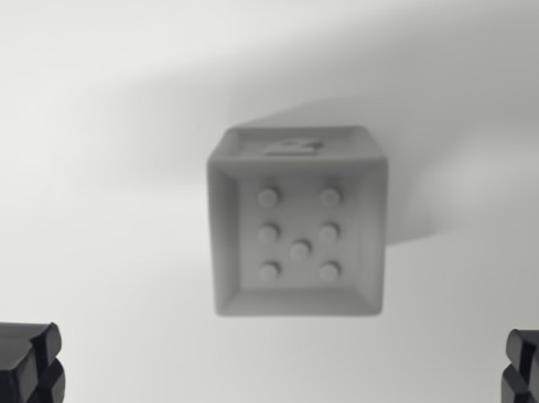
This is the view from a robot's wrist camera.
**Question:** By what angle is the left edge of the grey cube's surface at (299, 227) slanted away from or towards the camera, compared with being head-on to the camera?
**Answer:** Towards the camera by 3°.

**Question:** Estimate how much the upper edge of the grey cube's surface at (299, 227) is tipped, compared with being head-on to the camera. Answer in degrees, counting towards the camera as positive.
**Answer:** 22

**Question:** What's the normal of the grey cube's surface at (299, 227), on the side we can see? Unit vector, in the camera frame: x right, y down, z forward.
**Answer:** (0.00, 0.33, -0.94)

